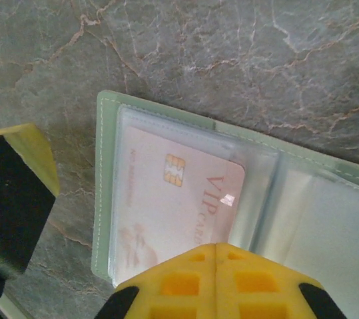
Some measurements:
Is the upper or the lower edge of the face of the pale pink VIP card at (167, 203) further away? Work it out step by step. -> Normal (right, down, forward): [-0.61, 0.18, -0.77]
Result: The lower edge.
